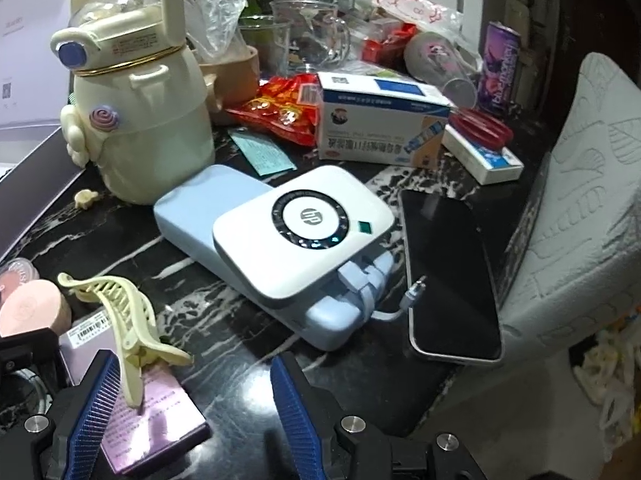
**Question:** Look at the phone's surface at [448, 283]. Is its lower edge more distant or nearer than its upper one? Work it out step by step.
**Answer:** Normal (right, down, forward): [0.13, -0.67, -0.73]
Result: nearer

